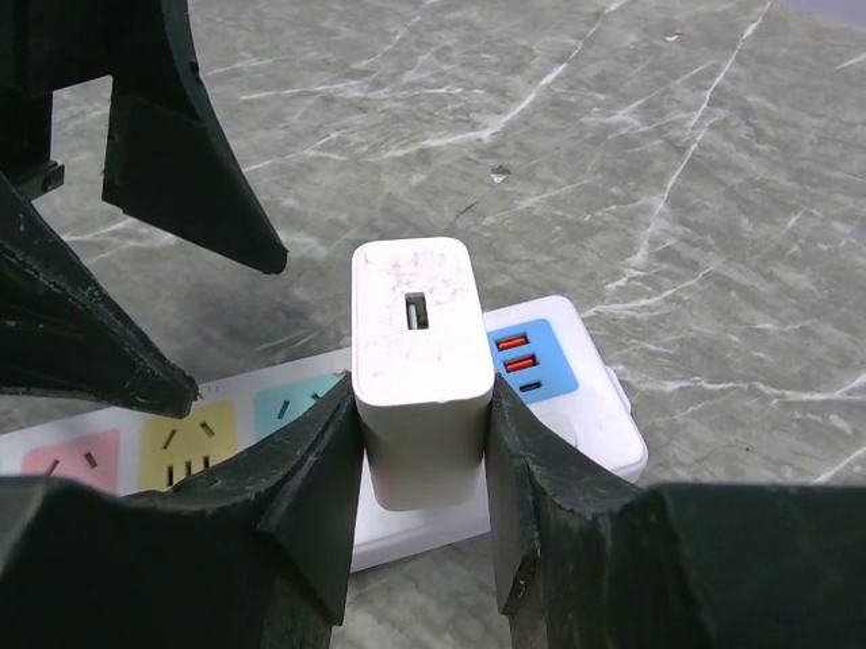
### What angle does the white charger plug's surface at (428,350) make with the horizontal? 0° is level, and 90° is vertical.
8°.

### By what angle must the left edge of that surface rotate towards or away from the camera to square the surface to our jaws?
Turn it 1° away from the camera.

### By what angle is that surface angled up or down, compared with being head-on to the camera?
38° up.

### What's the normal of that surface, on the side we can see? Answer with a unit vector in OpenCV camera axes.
[0.00, -0.66, -0.75]

